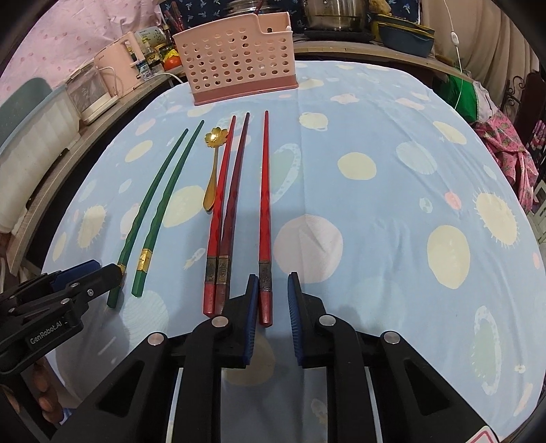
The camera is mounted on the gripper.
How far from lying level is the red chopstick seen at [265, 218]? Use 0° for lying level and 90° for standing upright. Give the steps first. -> Ends: upper [266, 110]; lower [265, 327]
Axis, lower to upper (right, down, forward): [-0.02, -0.82, 0.57]
Up: [-0.15, -0.56, -0.82]
Result: 0 degrees.
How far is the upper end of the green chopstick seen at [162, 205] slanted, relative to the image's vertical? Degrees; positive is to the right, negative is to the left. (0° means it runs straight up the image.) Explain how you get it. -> Ends: upper [203, 120]; lower [136, 296]
Result: 21
